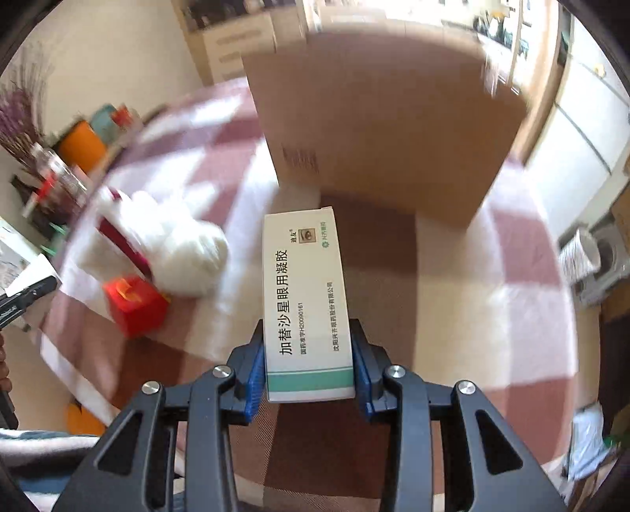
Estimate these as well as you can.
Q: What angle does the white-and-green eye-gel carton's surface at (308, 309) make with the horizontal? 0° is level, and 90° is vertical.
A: 6 degrees
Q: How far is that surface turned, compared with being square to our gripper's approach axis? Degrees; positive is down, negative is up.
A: -37
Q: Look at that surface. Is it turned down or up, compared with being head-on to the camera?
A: Up
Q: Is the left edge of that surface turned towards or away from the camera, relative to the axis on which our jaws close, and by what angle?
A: Away by 4 degrees
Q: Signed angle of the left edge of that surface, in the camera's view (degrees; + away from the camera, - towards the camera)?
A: 4
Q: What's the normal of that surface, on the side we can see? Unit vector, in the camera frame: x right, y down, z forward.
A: [-0.05, -0.41, -0.91]
